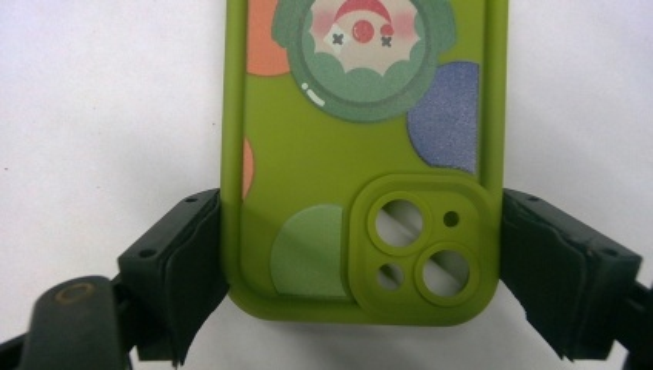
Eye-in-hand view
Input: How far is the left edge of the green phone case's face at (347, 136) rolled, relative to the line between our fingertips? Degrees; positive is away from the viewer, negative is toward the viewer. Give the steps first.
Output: Normal (right, down, forward): [-0.04, 0.04, -1.00]
Line between the fingertips: [1.00, 0.01, 0.01]
Result: 3
